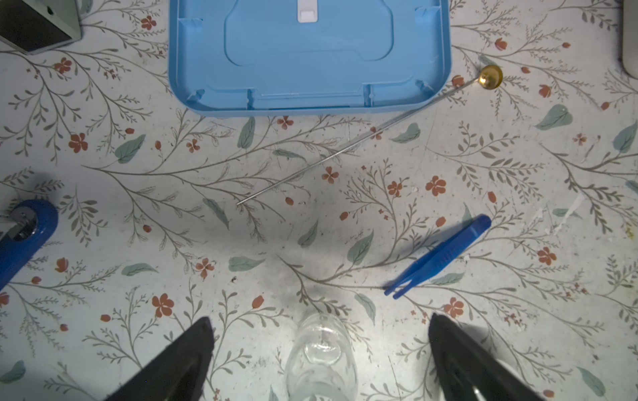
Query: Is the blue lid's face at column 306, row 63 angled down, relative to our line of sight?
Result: nope
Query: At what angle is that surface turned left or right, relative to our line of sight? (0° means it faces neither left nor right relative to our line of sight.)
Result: 6° left
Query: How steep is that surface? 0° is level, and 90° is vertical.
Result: 0°
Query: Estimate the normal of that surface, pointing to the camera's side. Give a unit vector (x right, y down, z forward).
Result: [-0.04, -0.11, -0.99]
